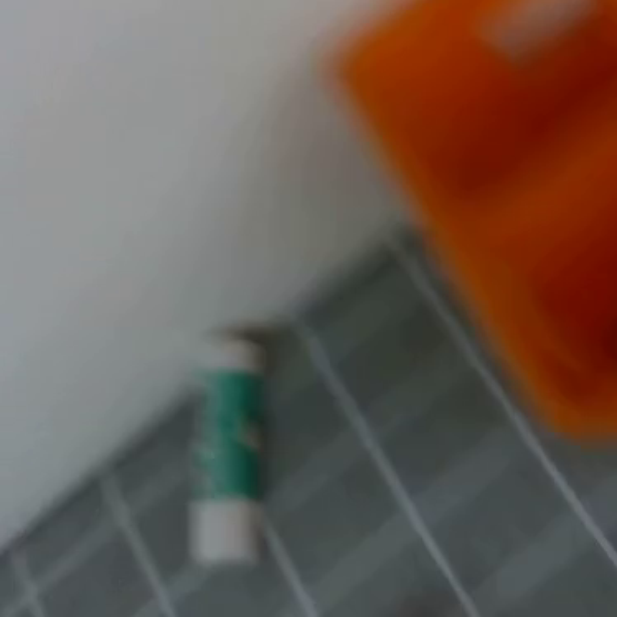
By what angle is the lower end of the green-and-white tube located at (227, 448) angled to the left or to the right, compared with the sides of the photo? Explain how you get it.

Ends: lower (222, 565); upper (231, 337)
Result: Left by 2°.

